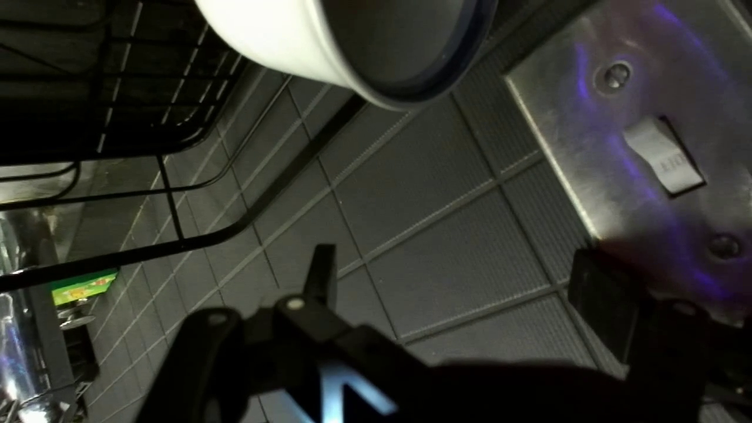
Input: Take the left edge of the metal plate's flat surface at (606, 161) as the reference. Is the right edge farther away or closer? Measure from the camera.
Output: closer
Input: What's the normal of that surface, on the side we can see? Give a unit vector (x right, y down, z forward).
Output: [-0.70, 0.17, -0.70]
